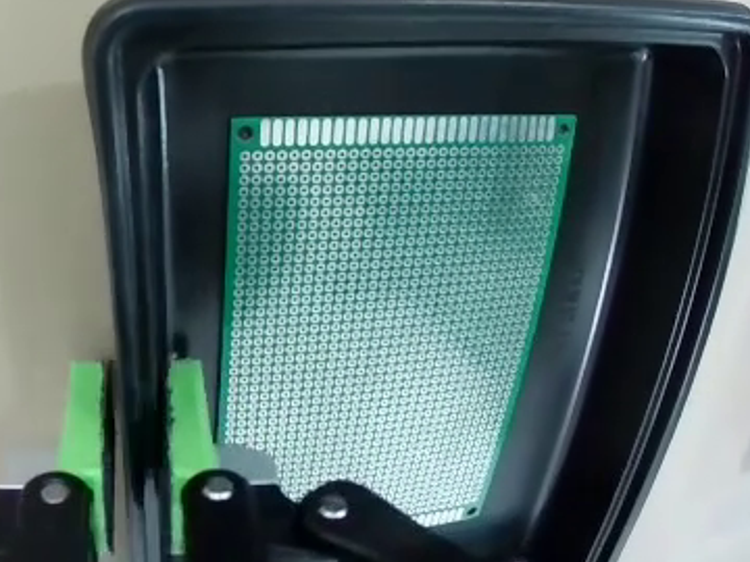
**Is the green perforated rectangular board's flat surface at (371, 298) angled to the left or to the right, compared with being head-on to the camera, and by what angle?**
right by 26°

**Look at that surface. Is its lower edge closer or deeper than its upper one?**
deeper

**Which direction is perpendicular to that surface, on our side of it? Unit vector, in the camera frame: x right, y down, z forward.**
(0.38, 0.49, -0.79)

